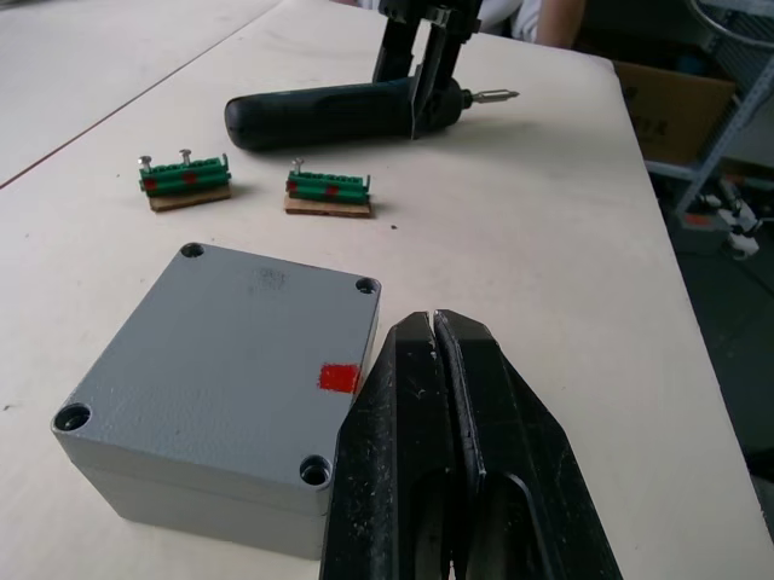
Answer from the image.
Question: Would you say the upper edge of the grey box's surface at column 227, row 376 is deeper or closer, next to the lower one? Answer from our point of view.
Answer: Deeper.

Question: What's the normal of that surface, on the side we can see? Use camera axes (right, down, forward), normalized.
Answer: [0.12, -0.71, -0.70]

